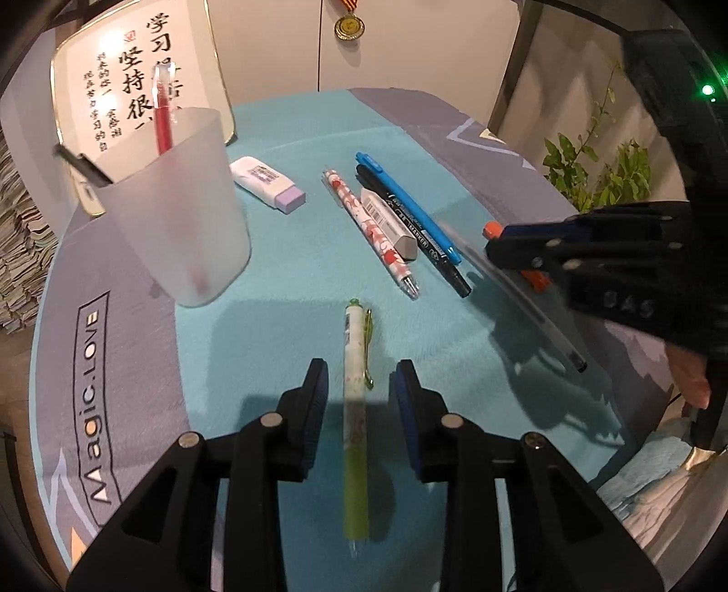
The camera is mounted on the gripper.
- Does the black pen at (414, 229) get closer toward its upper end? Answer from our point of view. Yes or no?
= no
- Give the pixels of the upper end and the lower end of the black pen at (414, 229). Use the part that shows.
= (357, 165) and (467, 295)
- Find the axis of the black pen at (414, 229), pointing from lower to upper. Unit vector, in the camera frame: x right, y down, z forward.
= [-0.49, -0.78, 0.40]
